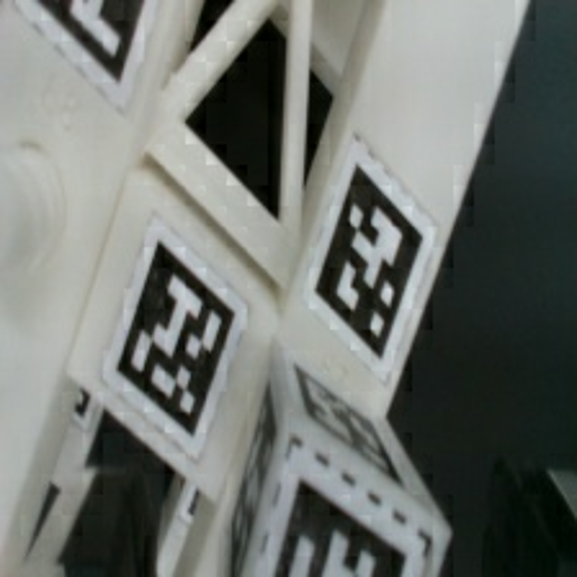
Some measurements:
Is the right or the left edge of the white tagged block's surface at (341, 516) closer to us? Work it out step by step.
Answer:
Normal (right, down, forward): (0.11, 0.12, -0.99)
Result: left
